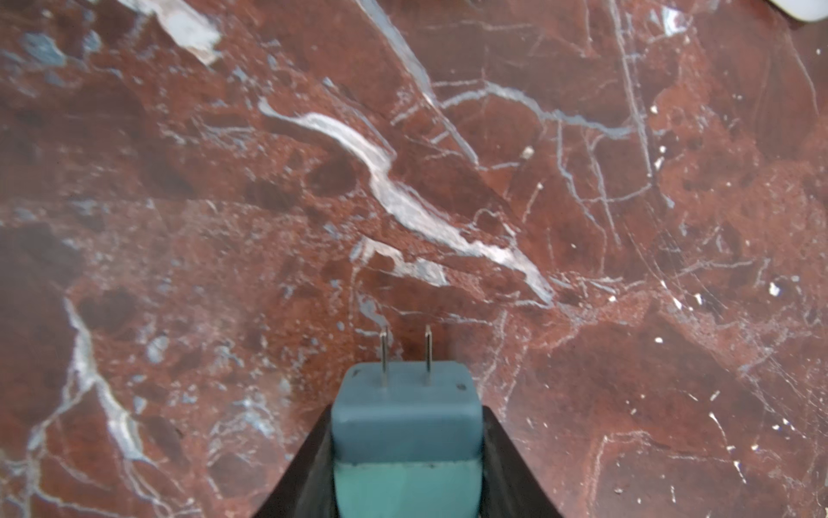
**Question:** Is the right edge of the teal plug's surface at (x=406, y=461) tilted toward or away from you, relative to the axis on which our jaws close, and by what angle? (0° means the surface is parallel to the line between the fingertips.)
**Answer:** Away by 1 degree.

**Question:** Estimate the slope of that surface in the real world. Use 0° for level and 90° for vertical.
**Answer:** 9 degrees.

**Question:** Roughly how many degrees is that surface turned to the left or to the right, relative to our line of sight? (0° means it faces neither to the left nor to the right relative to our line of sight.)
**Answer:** Right by 1 degree.

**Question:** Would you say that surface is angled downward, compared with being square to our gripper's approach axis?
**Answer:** Nope.

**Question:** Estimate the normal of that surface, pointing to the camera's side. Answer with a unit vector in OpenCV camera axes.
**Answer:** (0.03, 0.00, -1.00)

